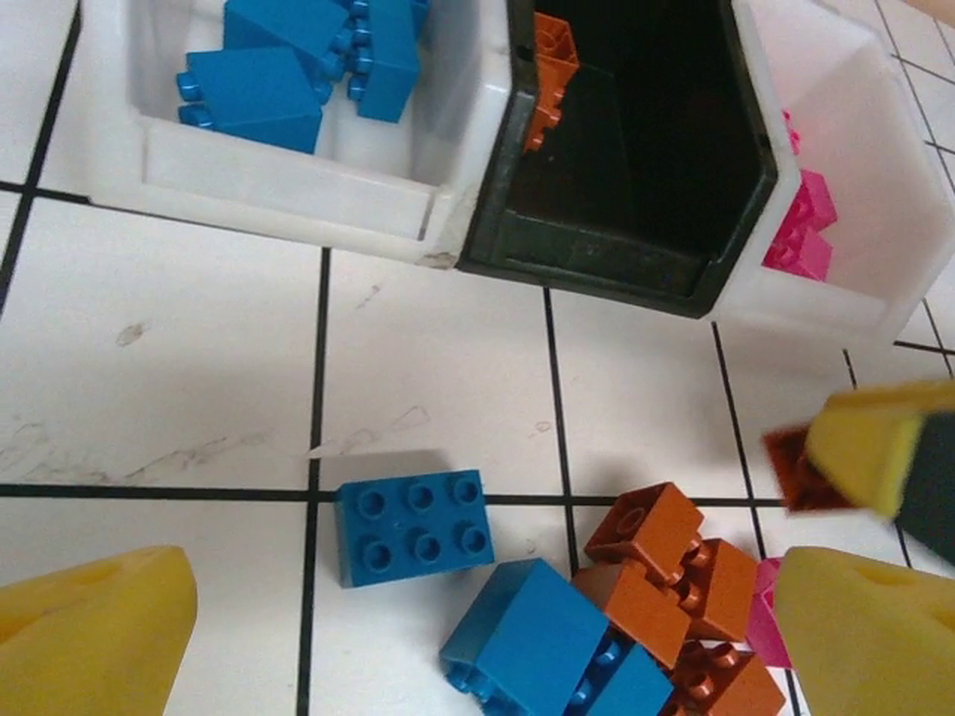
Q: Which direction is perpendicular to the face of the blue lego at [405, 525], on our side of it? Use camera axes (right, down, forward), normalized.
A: [0.35, -0.39, -0.85]
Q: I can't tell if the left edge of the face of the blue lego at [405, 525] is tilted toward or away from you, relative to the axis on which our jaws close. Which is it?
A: toward me
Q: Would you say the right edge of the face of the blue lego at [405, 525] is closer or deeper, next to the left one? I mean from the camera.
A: deeper
